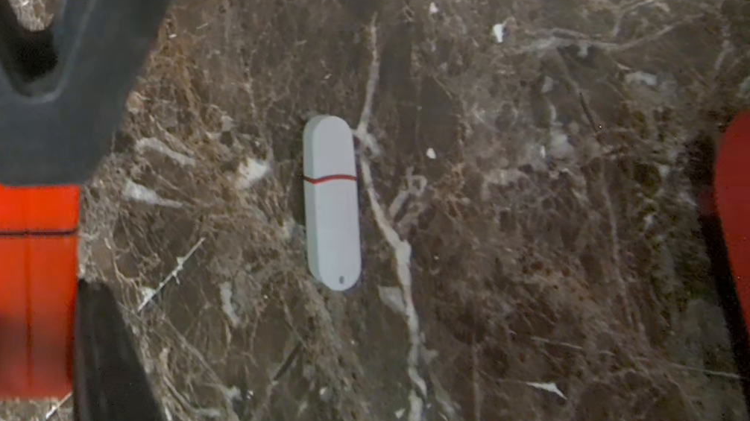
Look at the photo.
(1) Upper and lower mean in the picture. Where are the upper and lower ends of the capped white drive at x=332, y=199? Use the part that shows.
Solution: x=327, y=115 and x=336, y=291
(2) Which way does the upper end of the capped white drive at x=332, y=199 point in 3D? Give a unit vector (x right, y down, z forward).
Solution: [0.03, -0.97, -0.23]
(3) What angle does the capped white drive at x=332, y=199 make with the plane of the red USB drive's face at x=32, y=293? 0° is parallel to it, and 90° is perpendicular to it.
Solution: 23°.
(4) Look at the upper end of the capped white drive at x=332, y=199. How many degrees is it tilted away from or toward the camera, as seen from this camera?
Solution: 13° toward.
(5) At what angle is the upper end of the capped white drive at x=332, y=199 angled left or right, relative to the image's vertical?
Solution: 3° left.
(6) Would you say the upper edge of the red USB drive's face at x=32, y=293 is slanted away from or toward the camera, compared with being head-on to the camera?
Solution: Toward.
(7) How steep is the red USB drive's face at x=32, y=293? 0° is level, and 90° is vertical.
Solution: 24°.
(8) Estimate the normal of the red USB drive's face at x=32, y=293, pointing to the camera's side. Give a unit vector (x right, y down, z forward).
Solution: [0.48, 0.58, -0.66]
